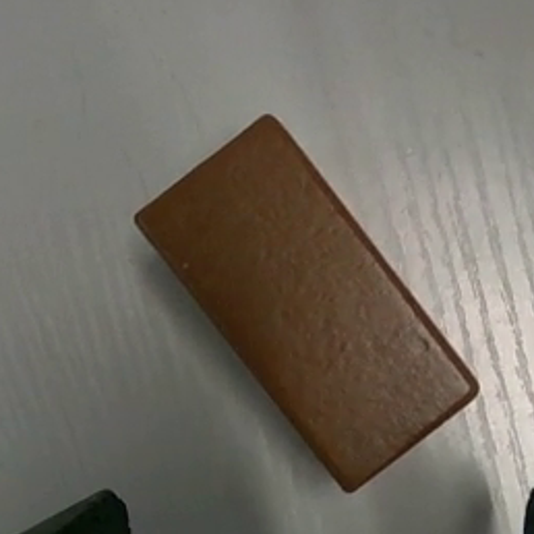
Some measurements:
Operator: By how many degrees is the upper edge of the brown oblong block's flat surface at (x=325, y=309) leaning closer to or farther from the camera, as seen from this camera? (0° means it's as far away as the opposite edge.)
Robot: 4 deg farther from the camera.
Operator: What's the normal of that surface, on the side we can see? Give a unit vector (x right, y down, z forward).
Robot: x=-0.08, y=-0.13, z=-0.99
